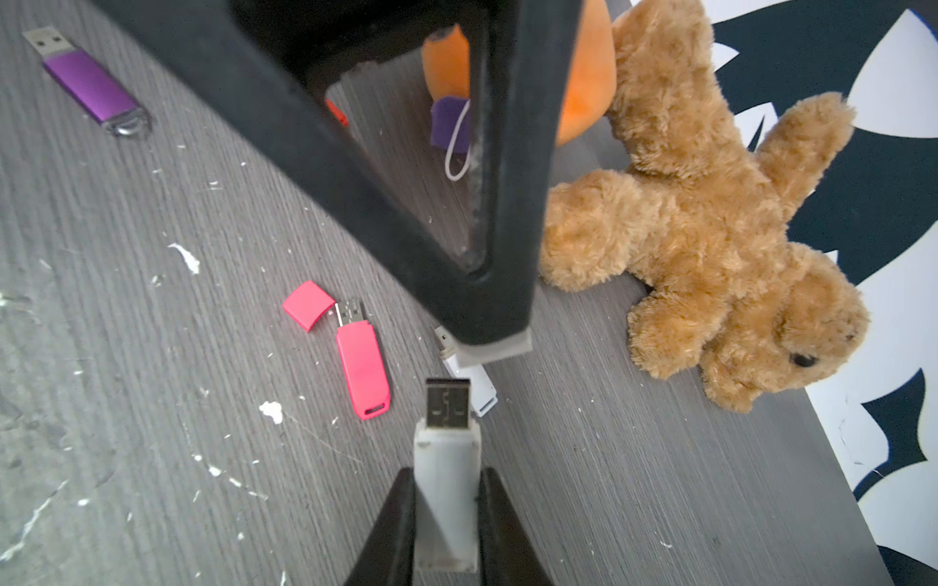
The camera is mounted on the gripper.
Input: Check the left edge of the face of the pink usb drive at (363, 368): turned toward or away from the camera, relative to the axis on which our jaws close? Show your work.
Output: Normal (right, down, forward): [0.45, -0.27, -0.85]
Line between the fingertips: [1.00, 0.01, 0.05]
Result: toward
